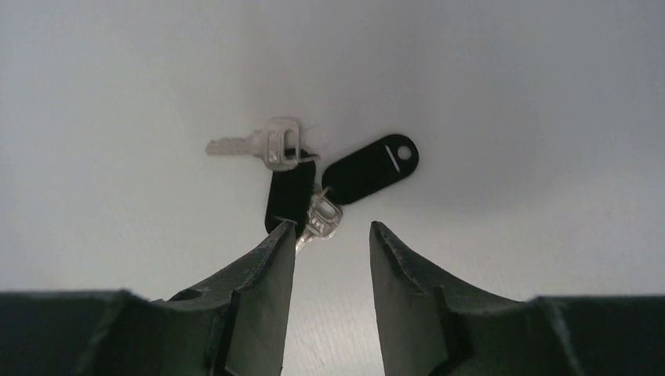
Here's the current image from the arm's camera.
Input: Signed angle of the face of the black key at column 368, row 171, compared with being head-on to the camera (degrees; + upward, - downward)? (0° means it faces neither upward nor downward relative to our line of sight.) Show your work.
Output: Normal (right, down, forward): (-0.18, 0.18, -0.97)
Result: -8
